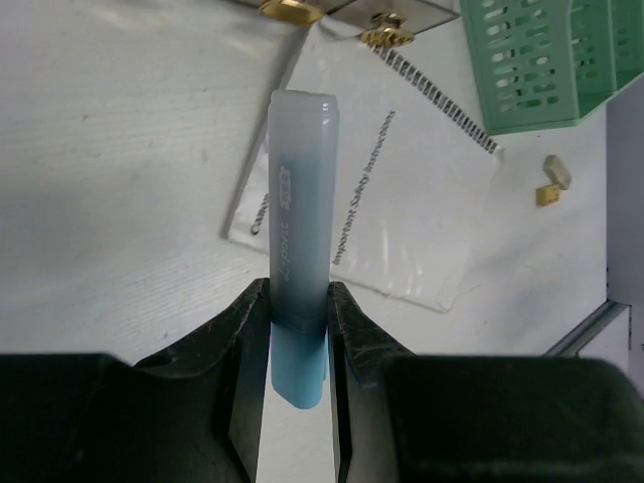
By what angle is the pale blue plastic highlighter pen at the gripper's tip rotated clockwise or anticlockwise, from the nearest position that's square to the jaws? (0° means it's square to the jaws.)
Clockwise by 3°.
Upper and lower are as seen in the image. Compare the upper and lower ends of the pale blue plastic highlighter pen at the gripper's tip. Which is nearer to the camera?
Upper.
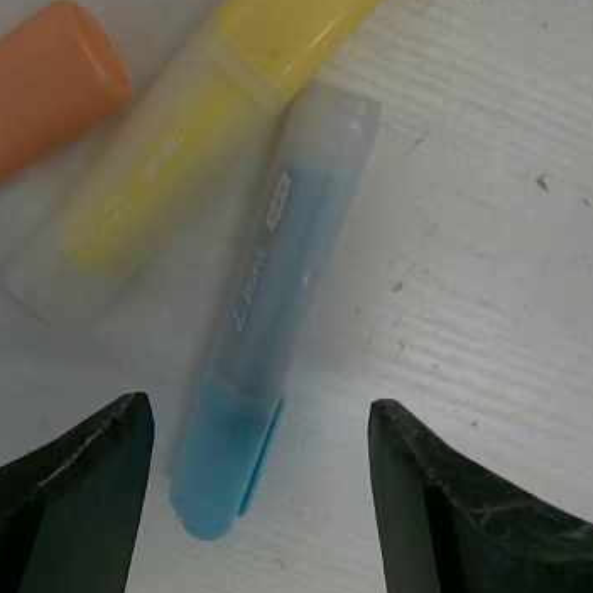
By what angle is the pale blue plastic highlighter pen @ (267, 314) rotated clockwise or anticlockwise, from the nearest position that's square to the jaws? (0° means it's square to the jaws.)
Clockwise by 21°.
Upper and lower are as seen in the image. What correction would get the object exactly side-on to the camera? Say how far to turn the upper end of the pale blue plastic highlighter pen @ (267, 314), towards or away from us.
Turn it away from us by 15°.
